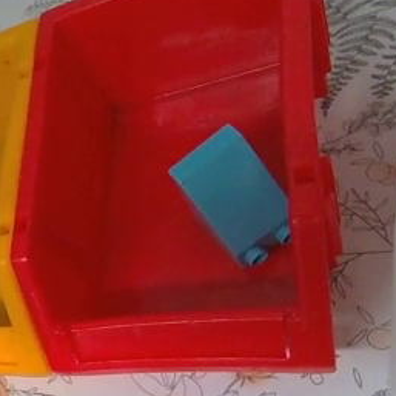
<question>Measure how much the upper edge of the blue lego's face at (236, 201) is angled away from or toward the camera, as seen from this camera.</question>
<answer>12° toward</answer>
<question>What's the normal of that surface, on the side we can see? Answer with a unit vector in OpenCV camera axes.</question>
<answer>[0.07, 0.19, -0.98]</answer>
